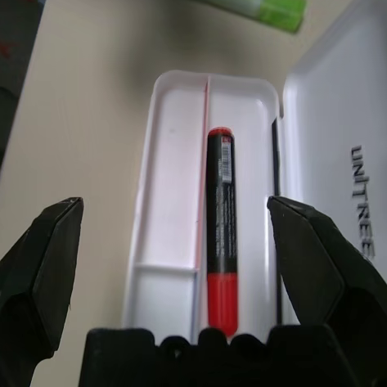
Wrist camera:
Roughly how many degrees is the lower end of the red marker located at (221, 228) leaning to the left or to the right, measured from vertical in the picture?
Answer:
right by 1°
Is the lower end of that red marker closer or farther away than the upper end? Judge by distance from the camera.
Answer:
closer
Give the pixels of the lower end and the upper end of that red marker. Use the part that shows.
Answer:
(223, 335) and (219, 127)
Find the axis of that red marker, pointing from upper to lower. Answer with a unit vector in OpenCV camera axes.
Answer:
x=-0.01, y=0.93, z=-0.36
